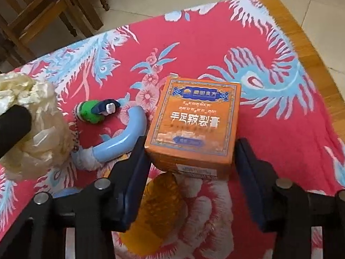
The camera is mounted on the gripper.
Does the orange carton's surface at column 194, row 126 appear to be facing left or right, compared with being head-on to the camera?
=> Left.
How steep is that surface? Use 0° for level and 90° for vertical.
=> 2 degrees.
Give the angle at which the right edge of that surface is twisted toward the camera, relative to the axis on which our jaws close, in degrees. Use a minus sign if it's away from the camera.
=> 10
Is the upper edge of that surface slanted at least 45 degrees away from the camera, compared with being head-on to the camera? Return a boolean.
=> False
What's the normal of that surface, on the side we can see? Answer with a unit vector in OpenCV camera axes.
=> x=-0.26, y=-0.40, z=-0.88
